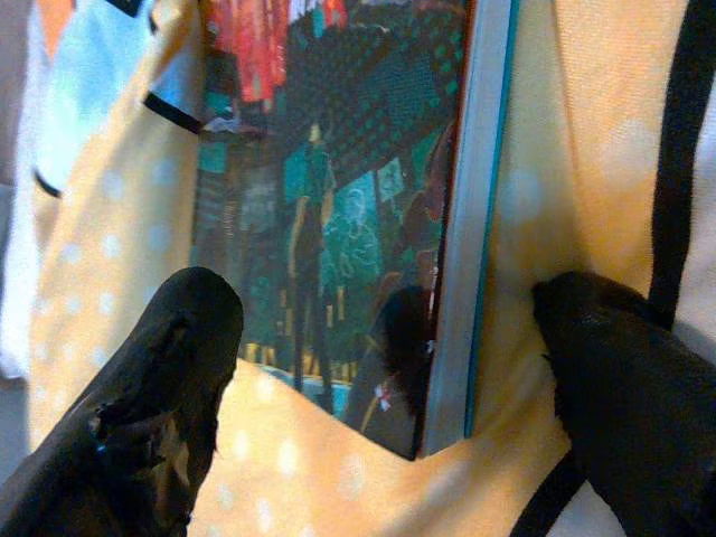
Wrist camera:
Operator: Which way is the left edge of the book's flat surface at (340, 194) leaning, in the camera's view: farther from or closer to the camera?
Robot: farther from the camera
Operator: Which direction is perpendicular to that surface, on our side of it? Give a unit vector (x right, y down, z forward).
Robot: (-0.76, -0.03, -0.65)
